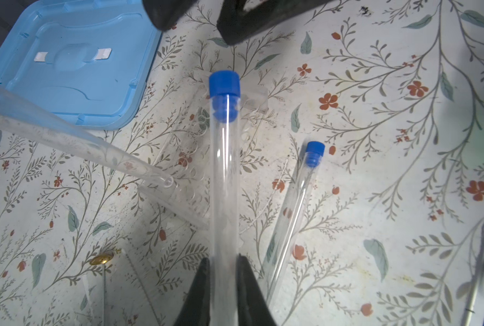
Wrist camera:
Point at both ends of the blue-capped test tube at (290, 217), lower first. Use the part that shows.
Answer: (261, 301) and (316, 141)
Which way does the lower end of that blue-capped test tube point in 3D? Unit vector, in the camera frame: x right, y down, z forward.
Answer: x=-0.39, y=0.89, z=-0.22
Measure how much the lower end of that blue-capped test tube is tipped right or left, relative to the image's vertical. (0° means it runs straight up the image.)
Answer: left by 19 deg
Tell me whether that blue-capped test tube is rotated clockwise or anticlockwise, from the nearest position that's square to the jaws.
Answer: clockwise
